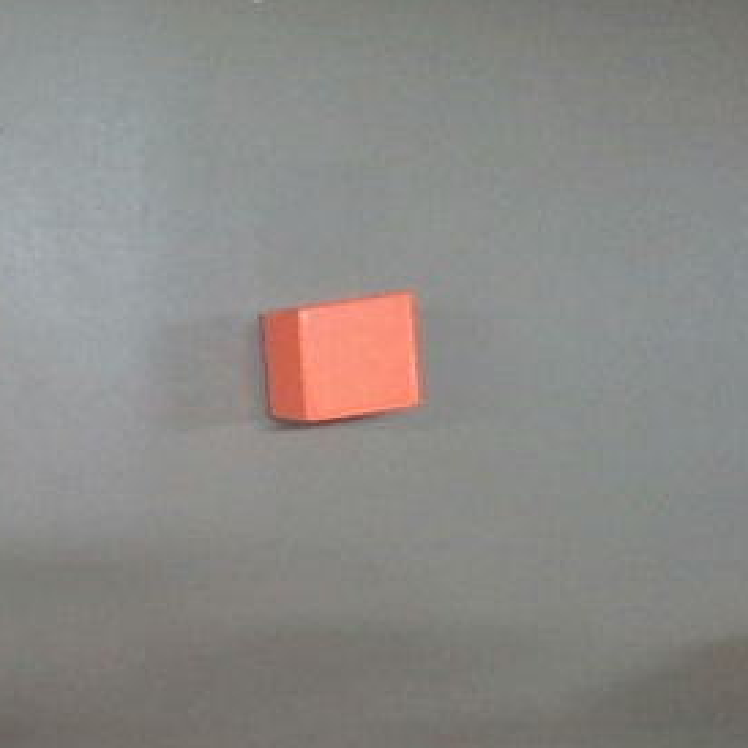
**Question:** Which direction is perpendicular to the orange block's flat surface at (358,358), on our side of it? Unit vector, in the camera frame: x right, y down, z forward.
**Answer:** (0.41, 0.03, -0.91)

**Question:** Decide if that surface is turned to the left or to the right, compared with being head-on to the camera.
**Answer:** To the right

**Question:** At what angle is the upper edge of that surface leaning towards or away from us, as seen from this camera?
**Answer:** Towards us by 1°

